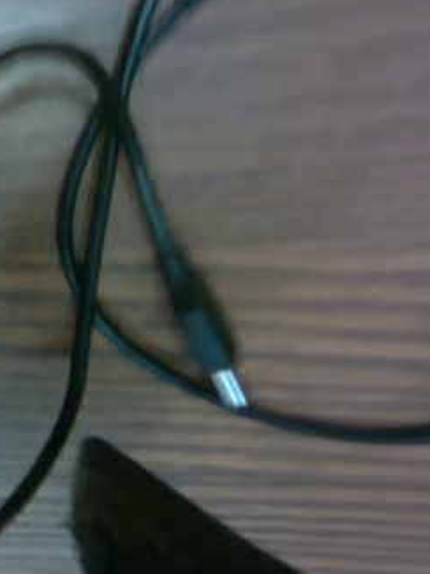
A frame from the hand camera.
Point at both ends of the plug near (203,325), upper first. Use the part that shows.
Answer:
(169,246) and (239,409)
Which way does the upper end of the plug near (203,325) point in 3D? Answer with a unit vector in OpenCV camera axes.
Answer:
(-0.33, -0.90, -0.29)
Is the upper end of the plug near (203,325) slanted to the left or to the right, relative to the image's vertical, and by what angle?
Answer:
23 deg left.
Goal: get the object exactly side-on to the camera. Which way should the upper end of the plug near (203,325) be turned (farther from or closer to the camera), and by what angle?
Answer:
Turn it 20 deg farther from the camera.
